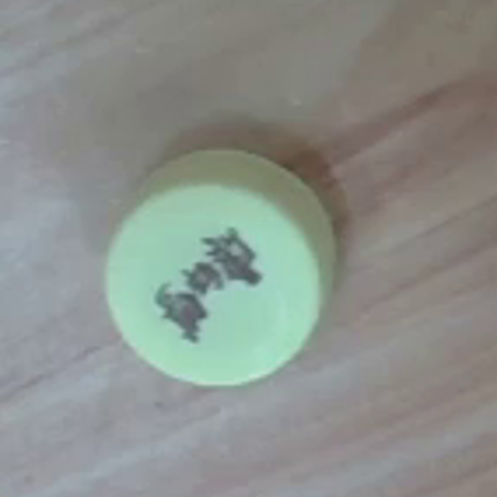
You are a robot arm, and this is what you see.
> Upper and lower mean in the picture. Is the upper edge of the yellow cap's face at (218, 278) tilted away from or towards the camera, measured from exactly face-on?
towards
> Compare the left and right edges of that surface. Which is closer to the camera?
right
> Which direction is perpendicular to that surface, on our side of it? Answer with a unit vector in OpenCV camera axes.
x=-0.14, y=0.33, z=-0.93
